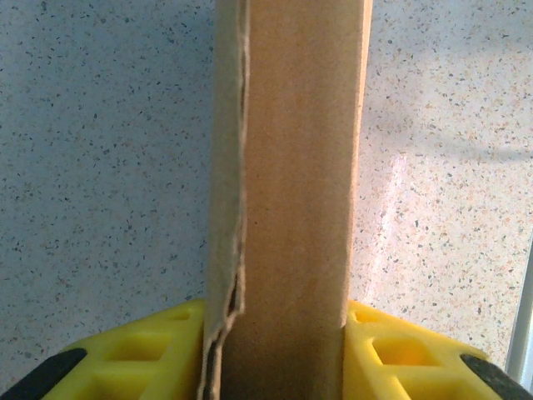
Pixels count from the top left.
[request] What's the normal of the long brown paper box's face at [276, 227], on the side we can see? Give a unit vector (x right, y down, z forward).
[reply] [-0.03, 0.02, -1.00]
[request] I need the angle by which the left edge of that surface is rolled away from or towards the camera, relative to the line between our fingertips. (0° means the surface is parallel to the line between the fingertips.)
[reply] 0°
